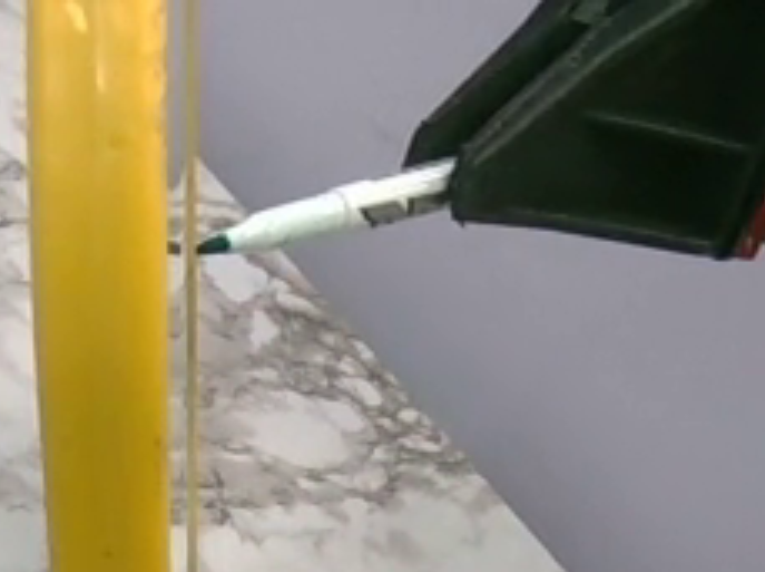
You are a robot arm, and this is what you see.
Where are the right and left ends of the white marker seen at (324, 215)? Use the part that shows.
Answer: (455, 181) and (197, 248)
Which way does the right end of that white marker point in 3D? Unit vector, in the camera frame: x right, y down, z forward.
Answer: [0.85, -0.21, 0.49]
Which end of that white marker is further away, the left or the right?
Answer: the right end
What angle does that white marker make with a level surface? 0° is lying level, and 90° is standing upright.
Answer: 31°
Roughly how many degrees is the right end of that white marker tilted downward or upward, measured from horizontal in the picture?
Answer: 15° upward
